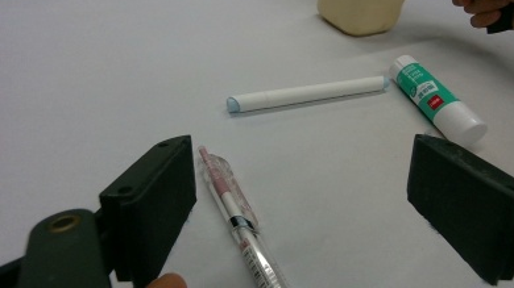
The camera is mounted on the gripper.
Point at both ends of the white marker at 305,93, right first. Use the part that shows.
388,81 and 227,105
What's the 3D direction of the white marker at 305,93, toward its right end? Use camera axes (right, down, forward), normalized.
x=0.94, y=-0.19, z=0.28
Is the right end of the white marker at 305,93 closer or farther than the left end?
Farther
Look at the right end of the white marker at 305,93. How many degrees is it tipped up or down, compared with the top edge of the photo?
Up by 8°
